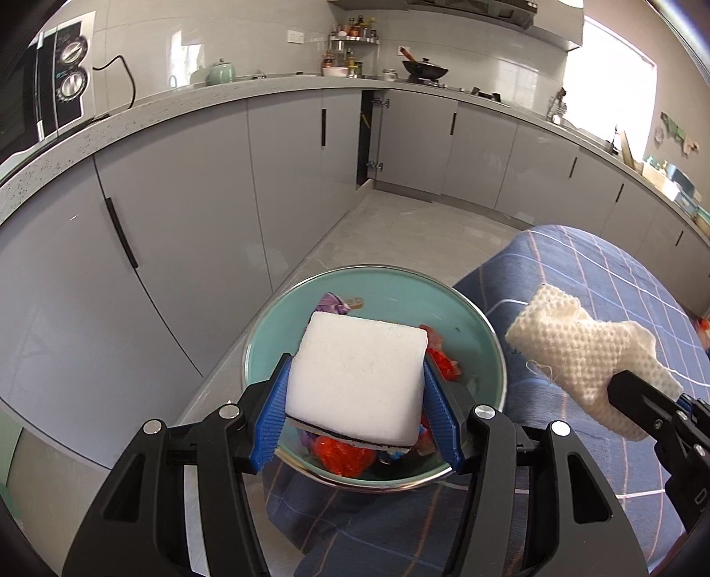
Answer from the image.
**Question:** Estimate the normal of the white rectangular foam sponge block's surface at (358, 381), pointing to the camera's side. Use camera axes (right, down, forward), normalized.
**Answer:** (0.02, -0.63, -0.77)

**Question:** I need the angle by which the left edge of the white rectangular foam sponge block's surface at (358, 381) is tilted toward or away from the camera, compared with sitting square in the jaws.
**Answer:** 0°.

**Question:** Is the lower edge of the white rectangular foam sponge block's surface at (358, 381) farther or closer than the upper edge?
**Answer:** Closer.

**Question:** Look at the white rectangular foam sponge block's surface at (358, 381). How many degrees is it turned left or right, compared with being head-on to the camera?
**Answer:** Right by 2°.

